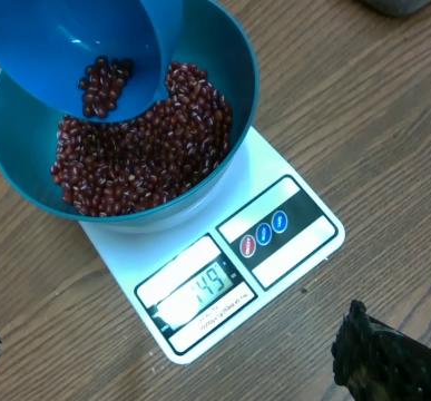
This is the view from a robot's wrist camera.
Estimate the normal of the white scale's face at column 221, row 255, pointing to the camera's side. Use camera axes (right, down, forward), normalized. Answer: [0.00, -0.27, -0.96]
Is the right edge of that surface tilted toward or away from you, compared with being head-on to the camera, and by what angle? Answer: away from me by 1 degree
